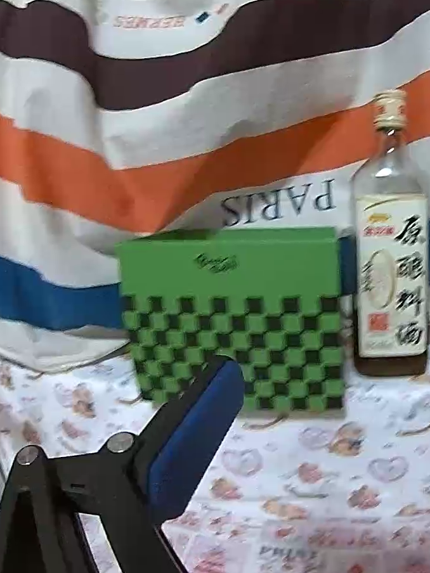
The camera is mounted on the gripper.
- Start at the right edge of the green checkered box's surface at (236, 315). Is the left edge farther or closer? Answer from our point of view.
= Farther.
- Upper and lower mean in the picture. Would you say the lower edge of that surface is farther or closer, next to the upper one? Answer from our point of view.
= Farther.
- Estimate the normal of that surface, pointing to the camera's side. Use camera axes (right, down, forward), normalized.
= x=-0.29, y=0.22, z=-0.93
